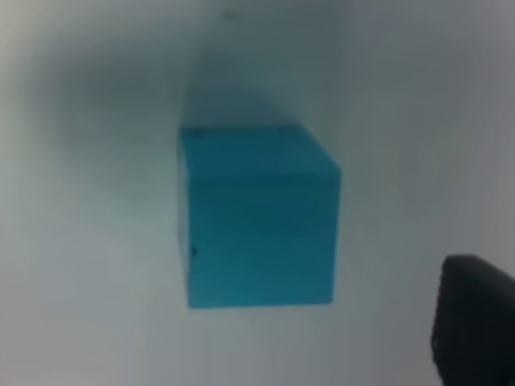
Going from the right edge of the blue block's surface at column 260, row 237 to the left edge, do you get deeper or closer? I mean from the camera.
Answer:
closer
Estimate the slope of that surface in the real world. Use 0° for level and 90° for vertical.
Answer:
4 deg
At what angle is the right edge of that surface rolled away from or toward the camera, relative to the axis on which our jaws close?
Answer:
3 deg away from the camera
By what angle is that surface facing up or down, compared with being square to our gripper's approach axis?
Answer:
13 deg up
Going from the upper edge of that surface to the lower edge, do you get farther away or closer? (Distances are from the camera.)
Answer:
farther away
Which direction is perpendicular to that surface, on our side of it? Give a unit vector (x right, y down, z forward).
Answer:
(0.17, 0.25, -0.95)
